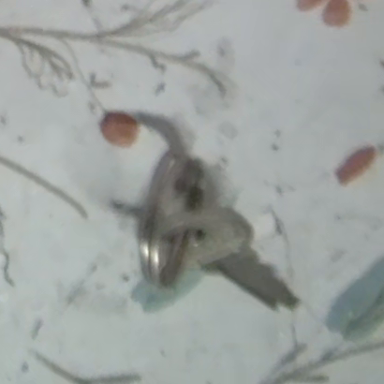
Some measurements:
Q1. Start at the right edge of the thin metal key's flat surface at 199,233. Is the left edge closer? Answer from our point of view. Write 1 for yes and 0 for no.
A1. 1

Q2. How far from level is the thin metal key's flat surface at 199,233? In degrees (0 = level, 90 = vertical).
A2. 1°

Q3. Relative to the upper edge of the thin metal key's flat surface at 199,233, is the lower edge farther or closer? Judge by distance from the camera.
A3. farther

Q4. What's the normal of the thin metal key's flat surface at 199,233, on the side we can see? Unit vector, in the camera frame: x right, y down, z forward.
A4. (0.62, 0.57, -0.54)

